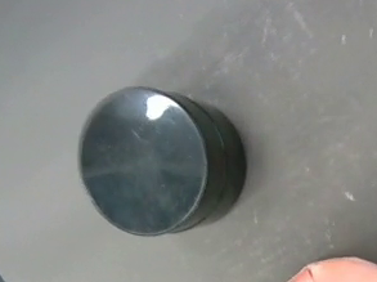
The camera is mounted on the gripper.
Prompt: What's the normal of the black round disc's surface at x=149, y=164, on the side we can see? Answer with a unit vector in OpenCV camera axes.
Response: x=-0.41, y=-0.05, z=-0.91

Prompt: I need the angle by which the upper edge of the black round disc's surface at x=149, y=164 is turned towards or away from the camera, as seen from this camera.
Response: 0°.

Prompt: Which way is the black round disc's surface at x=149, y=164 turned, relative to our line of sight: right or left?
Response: Left.

